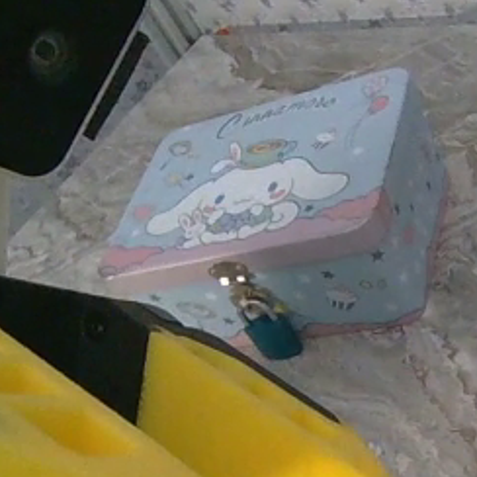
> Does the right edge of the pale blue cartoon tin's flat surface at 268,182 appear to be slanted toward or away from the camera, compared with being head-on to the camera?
toward
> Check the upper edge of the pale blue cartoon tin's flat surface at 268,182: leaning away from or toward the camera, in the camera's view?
away
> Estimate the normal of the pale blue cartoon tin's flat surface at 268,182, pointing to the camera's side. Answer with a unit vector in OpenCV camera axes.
[-0.51, -0.67, -0.54]
